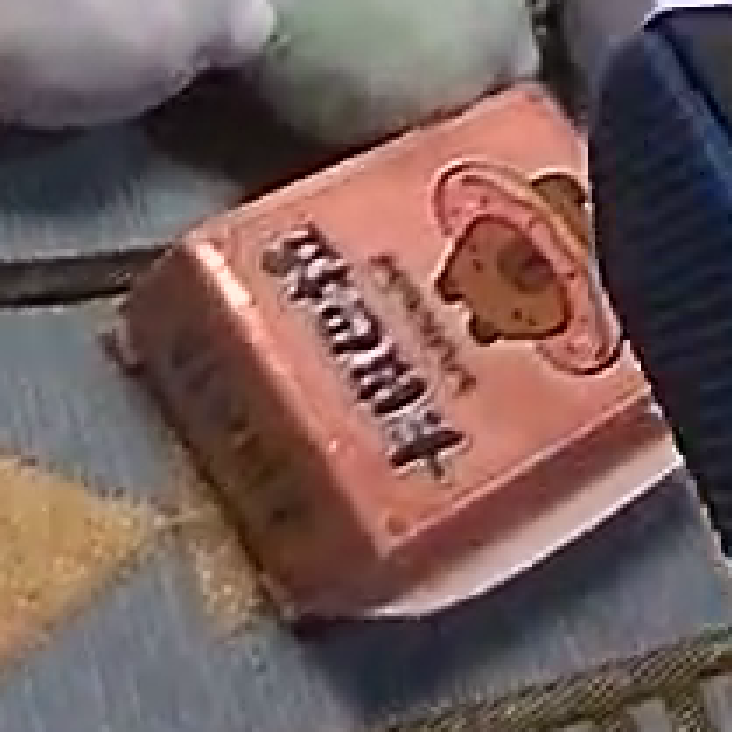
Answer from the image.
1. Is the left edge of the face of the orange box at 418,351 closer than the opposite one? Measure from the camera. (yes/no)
Yes.
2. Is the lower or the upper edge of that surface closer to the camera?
Lower.
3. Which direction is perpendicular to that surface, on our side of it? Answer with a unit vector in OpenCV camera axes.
[0.45, -0.41, -0.79]
